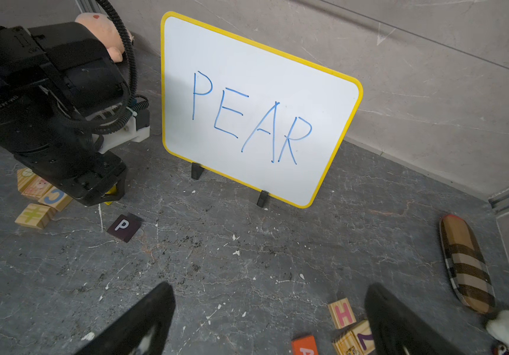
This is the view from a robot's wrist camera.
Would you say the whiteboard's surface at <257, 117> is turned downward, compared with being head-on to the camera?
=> Yes.
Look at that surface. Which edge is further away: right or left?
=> The left edge.
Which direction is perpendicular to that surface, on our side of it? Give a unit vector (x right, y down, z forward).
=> (-0.32, 0.46, -0.83)
